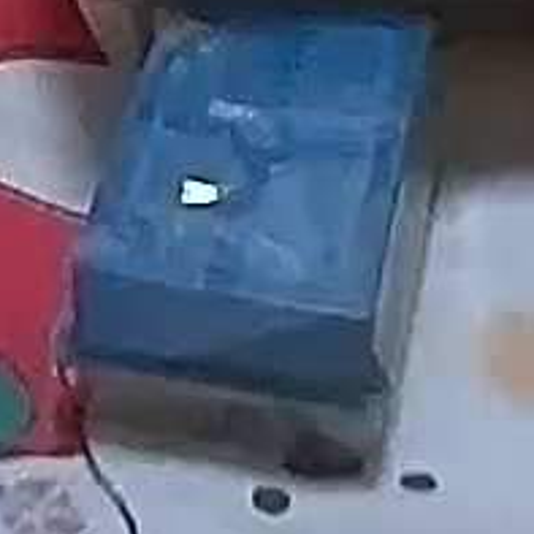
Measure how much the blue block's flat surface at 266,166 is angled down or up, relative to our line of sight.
Up by 39 deg.

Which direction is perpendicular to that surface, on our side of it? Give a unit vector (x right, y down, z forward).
(0.01, -0.58, -0.82)

